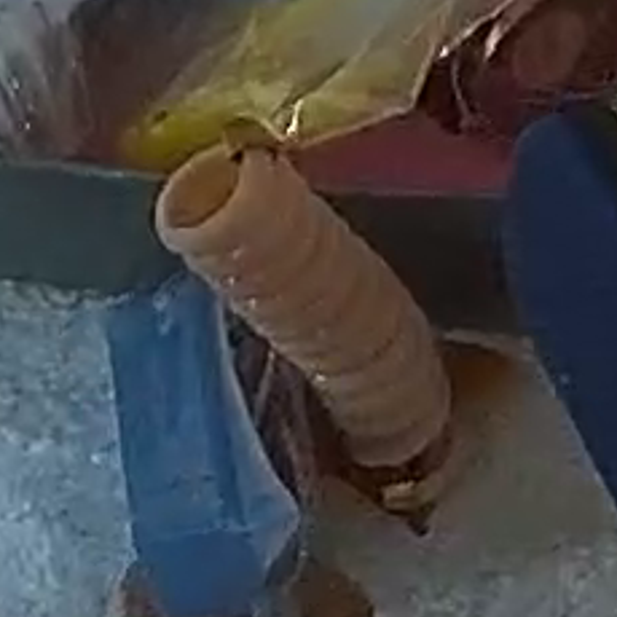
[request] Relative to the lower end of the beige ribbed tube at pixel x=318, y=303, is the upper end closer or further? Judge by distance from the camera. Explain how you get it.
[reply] Ends: upper x=193, y=155; lower x=444, y=449
Axis, lower to upper (right, down, forward): [-0.46, -0.53, -0.71]
Result: closer
